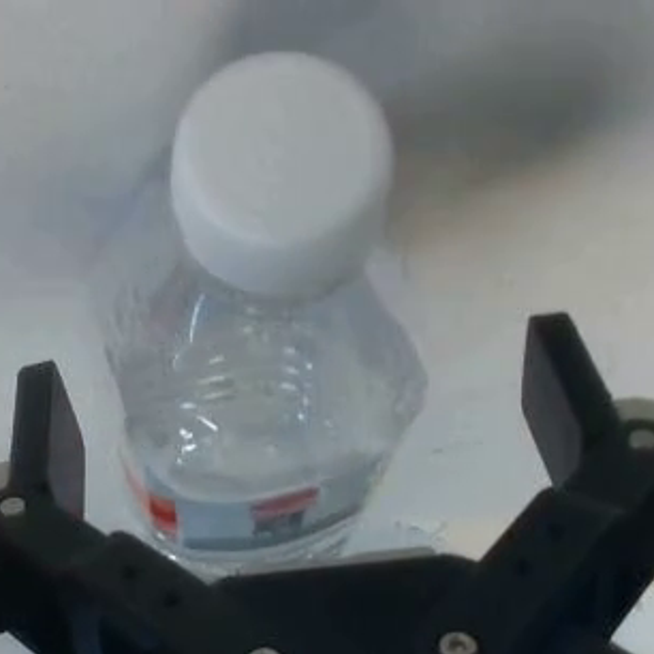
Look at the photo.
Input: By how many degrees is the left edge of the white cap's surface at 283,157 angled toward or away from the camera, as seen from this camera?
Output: toward the camera by 1°
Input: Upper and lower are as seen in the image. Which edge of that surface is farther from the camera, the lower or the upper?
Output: the upper edge
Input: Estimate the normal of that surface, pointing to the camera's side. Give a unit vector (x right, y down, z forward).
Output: (0.05, -0.20, -0.98)
